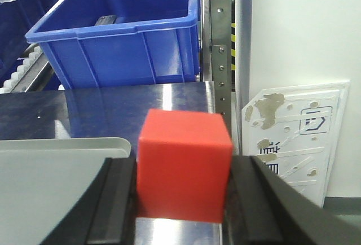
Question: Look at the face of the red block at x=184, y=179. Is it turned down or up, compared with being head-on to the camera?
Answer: down

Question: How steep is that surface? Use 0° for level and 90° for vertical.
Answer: 84 deg

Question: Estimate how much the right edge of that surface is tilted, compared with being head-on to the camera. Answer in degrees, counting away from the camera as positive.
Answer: 3

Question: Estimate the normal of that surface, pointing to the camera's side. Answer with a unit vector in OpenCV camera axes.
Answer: x=0.02, y=0.50, z=-0.87

